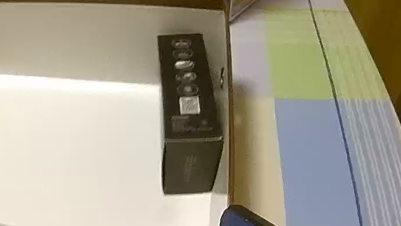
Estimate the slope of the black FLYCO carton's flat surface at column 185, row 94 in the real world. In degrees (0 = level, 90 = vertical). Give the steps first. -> Normal (right, down, forward): [0.06, -0.66, -0.75]
Up: [0.09, -0.66, -0.74]
Result: 2 degrees
